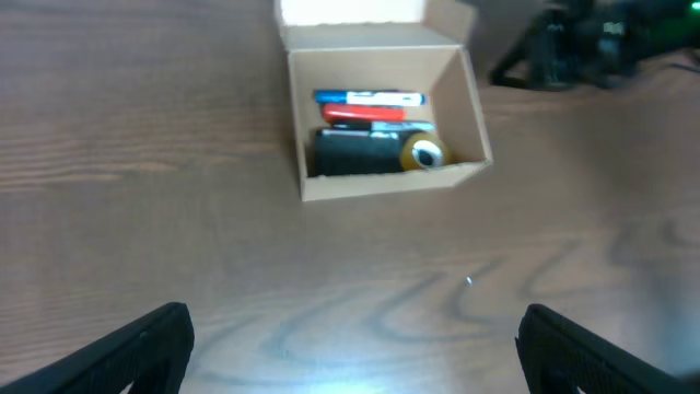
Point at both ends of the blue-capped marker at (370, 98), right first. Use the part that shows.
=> (426, 100) and (315, 96)
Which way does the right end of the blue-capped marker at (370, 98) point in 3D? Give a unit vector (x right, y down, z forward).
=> [0.98, -0.02, 0.19]
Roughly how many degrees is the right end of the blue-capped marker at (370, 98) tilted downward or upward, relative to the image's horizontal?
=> 2° downward.
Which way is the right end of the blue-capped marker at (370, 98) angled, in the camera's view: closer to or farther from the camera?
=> Farther from the camera.
